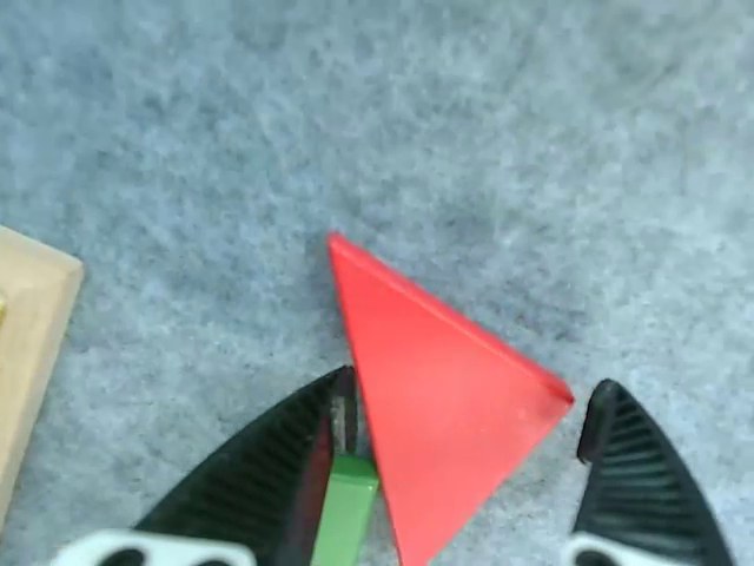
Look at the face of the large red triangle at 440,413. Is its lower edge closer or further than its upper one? Further
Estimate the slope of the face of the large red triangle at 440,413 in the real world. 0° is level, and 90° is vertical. 3°
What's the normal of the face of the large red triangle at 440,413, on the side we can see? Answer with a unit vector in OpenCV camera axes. x=-0.05, y=0.31, z=-0.95
